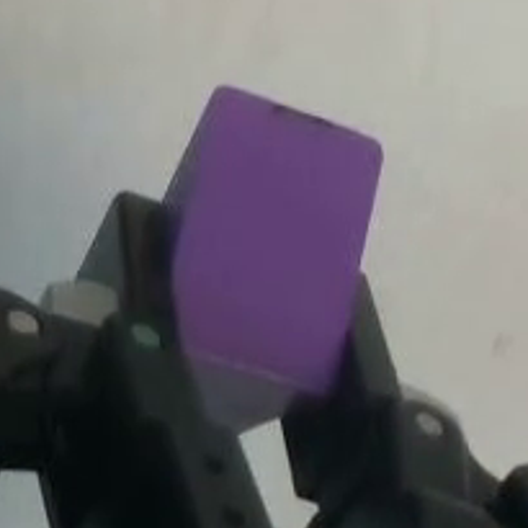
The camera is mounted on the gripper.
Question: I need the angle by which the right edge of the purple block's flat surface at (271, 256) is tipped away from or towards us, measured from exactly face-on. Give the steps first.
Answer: Normal (right, down, forward): x=0.30, y=-0.42, z=-0.86
Result: 20° away

